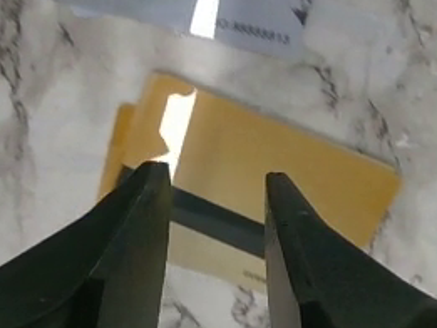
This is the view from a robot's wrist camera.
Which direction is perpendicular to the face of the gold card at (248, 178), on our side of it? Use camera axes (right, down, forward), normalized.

x=-0.13, y=0.40, z=-0.91

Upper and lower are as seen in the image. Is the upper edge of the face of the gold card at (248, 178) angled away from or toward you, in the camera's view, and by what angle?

25 degrees toward me

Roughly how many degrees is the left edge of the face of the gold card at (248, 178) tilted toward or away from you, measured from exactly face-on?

6 degrees away from me

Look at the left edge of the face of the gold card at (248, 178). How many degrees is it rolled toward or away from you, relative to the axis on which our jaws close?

6 degrees away from me

